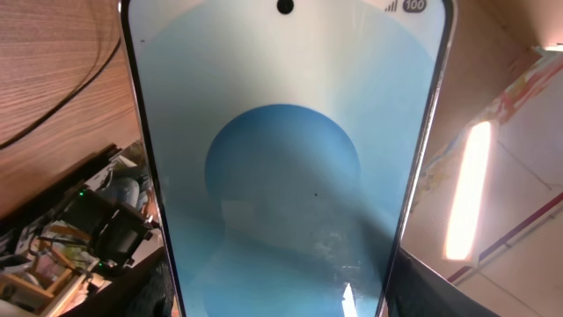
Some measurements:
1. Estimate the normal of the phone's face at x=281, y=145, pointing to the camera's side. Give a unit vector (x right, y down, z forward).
[-0.04, 0.40, -0.91]
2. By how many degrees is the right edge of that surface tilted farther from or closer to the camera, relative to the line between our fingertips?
closer by 2°
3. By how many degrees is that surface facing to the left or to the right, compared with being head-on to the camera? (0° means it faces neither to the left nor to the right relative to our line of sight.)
left by 2°
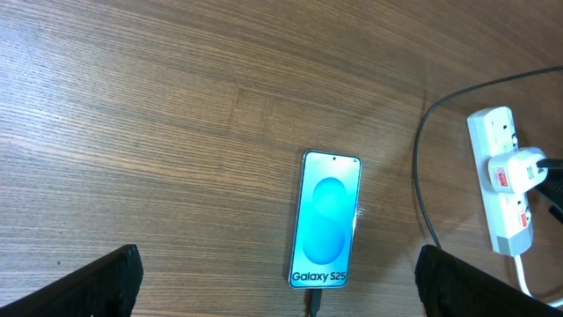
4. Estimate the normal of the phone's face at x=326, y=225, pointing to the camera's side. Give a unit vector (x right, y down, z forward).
[0.29, 0.02, -0.96]
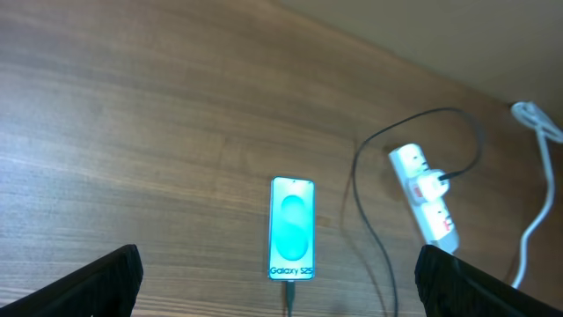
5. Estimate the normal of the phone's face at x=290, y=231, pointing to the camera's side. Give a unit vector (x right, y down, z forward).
[0.34, -0.27, -0.90]
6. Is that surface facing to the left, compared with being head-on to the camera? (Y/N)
N
